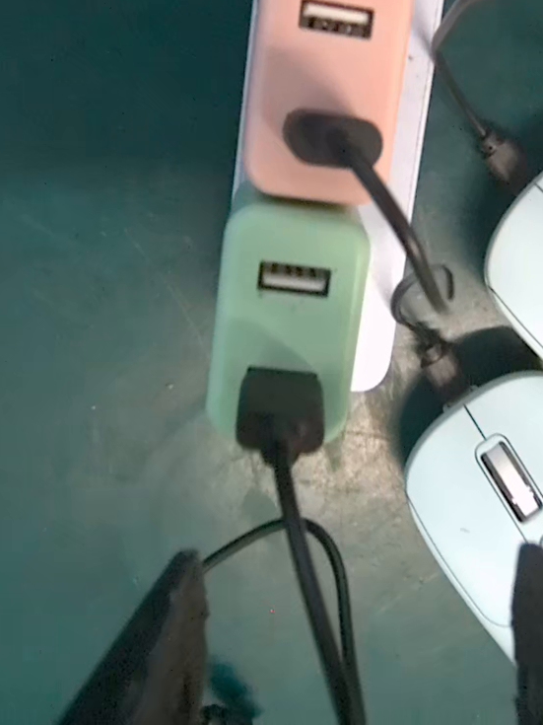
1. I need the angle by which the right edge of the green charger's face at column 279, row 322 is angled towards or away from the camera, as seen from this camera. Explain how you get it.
Normal (right, down, forward): x=-0.11, y=0.43, z=-0.90
Result: Towards by 6 degrees
